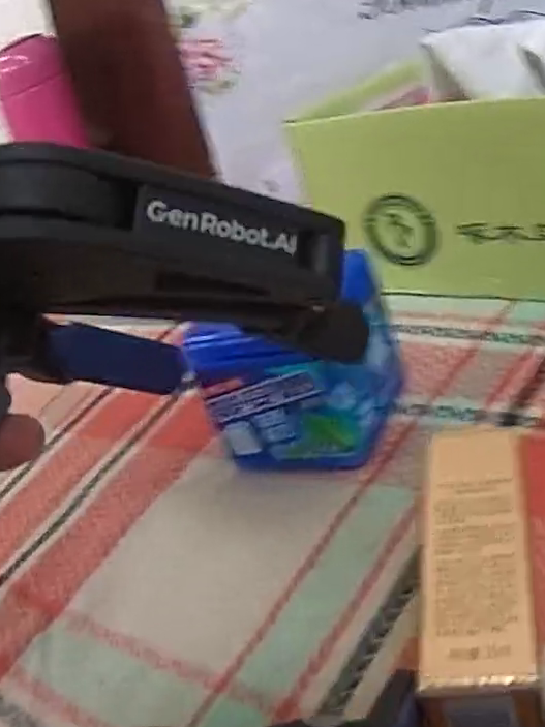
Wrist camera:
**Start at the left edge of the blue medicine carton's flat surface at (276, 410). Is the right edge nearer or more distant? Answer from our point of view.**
Nearer

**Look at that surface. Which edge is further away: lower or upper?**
Lower

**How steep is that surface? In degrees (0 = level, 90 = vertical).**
89°

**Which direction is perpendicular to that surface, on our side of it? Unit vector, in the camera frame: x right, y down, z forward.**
[-0.35, 0.52, -0.78]

